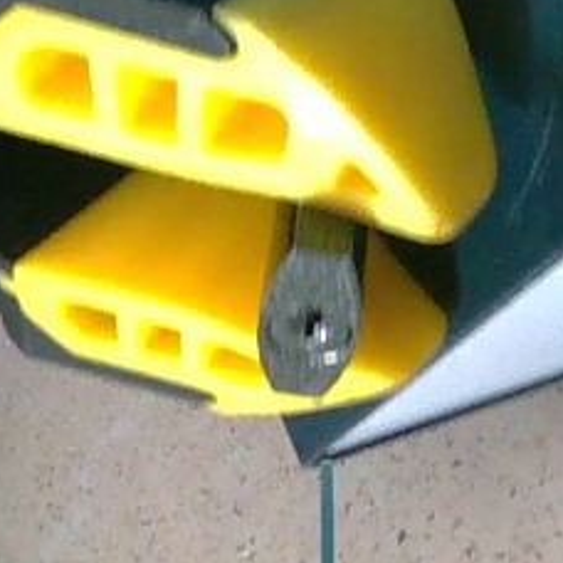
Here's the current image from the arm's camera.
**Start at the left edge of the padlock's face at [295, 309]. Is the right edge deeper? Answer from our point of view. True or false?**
False

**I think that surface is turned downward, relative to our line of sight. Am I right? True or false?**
True

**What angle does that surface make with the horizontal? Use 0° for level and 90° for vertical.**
80°

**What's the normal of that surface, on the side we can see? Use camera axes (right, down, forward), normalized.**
[-0.12, 0.66, -0.74]

